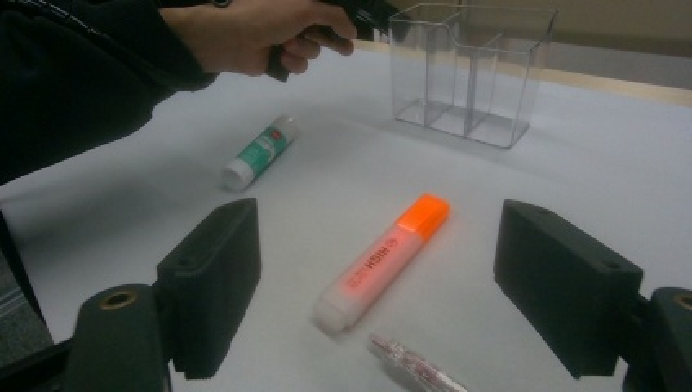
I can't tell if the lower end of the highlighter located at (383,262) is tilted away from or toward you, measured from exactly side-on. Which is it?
Toward me

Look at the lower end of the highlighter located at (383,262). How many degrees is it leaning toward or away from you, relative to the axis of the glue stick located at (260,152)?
5° away from me

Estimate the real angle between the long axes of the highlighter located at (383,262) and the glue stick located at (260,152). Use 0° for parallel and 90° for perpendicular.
18°

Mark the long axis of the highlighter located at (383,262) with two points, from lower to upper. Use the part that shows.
(321,326) and (443,198)

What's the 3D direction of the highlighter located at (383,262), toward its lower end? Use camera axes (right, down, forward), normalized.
[-0.65, 0.52, -0.55]

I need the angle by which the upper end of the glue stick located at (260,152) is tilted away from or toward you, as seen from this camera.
40° away from me

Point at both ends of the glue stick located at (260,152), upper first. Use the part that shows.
(293,119) and (226,187)

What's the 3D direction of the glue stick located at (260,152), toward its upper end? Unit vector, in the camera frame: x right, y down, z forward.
[0.39, -0.64, 0.67]

